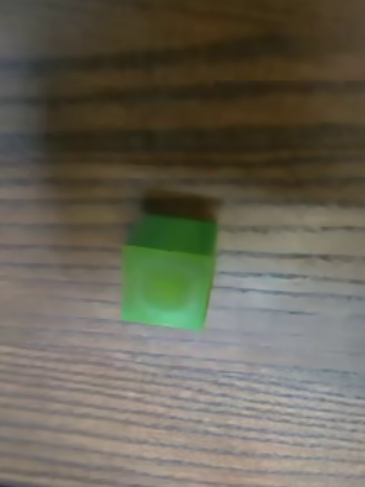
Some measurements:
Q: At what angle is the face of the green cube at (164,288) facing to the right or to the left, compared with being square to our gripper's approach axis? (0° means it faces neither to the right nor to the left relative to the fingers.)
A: 2 degrees left
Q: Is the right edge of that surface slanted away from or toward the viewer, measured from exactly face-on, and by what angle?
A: 10 degrees toward
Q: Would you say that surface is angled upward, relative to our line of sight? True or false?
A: false
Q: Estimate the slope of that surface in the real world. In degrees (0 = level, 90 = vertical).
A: 5 degrees
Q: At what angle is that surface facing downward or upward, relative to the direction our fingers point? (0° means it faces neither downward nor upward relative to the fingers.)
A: 7 degrees up
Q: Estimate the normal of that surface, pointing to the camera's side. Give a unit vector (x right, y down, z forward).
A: (-0.13, 0.32, -0.94)
